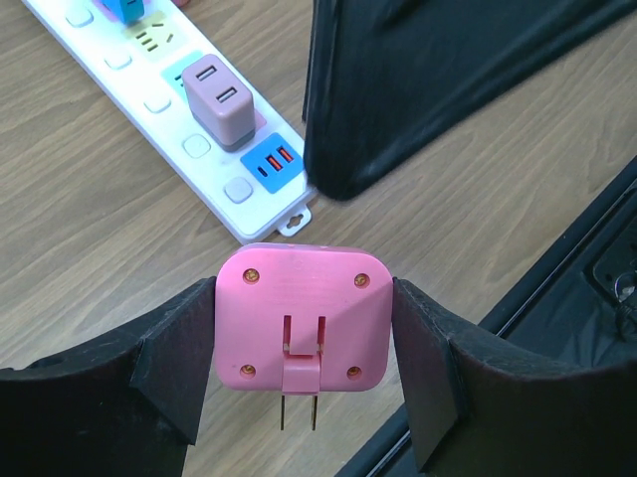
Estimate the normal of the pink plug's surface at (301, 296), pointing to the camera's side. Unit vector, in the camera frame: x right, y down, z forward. x=0.10, y=0.07, z=-0.99
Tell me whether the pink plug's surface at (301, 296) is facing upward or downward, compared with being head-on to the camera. Down
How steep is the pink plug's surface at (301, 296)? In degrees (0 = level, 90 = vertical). 19 degrees
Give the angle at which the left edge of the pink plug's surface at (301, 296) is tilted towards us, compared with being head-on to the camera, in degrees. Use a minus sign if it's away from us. 3
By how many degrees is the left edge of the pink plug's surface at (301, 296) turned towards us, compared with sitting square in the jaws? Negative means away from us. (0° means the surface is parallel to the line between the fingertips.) 6
